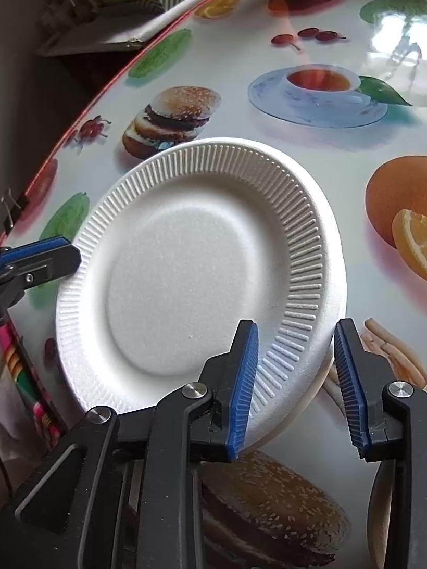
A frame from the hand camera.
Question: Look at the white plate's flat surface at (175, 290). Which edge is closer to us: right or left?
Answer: Right.

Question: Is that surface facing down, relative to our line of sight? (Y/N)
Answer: N

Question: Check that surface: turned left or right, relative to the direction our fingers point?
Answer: Left.

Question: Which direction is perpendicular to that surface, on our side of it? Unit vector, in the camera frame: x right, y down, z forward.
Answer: (-0.45, -0.28, -0.85)

